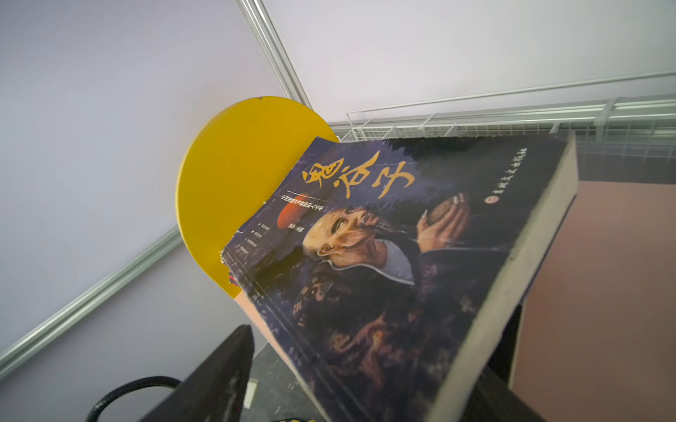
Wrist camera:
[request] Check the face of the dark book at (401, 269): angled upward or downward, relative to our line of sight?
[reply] Up.
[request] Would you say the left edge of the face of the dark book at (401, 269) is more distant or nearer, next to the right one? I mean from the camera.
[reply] More distant.
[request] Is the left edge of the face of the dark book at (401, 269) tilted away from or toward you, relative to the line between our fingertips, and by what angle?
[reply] Away by 33 deg.
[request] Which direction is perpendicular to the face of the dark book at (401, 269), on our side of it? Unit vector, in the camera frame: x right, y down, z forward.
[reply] x=-0.55, y=-0.67, z=-0.51
